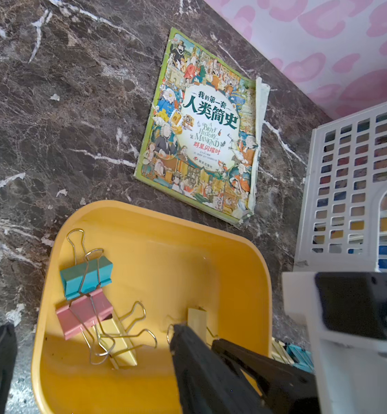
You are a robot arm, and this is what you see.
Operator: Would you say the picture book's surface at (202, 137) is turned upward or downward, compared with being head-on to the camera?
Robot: Up
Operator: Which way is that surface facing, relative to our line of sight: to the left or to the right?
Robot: Right
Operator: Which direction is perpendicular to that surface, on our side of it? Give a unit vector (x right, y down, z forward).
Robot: [0.65, -0.16, -0.74]
